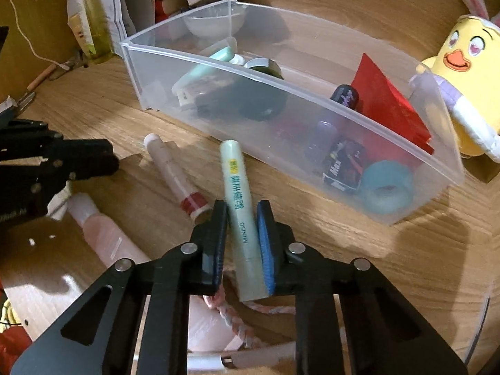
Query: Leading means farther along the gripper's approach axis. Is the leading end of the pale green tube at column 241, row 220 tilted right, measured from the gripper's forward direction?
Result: no
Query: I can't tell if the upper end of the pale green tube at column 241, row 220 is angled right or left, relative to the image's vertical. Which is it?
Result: left
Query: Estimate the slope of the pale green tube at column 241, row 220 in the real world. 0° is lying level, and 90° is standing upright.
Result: 3 degrees
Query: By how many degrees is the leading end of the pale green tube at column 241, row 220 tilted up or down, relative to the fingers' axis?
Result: up by 33 degrees
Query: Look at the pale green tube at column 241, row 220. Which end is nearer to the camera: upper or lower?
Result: lower
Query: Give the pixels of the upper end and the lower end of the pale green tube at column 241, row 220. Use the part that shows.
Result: column 230, row 140 and column 253, row 299
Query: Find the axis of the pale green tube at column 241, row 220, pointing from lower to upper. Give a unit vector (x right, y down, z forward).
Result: [-0.15, -0.83, 0.53]
